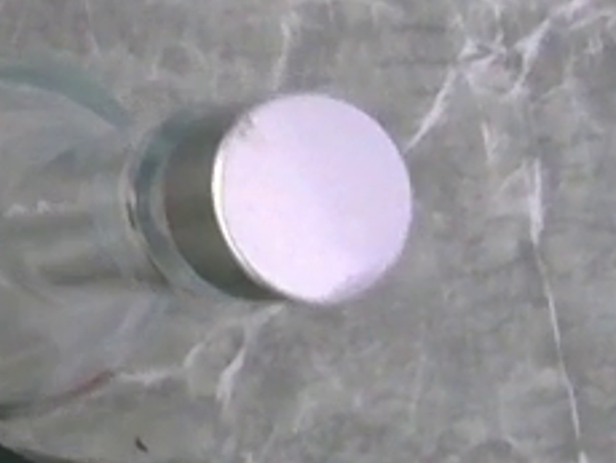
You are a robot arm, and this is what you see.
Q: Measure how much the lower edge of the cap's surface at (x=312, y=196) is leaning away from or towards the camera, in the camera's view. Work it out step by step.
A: Normal (right, down, forward): (0.60, -0.04, -0.80)
Result: 5° towards
